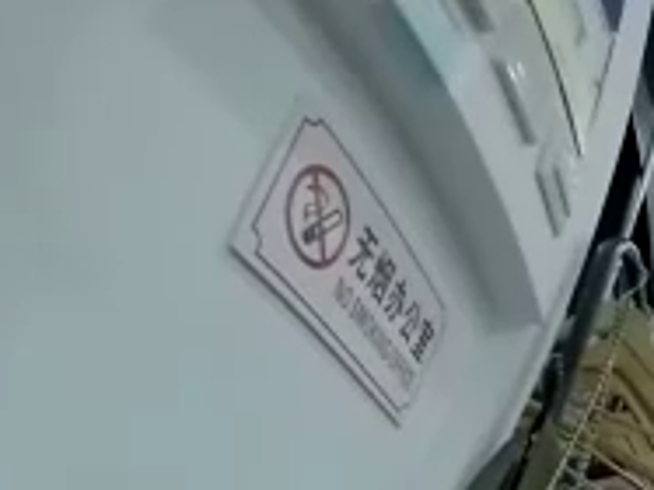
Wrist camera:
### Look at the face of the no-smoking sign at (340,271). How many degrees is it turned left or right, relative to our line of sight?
Right by 54°.

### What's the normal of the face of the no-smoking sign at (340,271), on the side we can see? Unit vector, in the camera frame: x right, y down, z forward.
x=0.79, y=0.01, z=-0.61

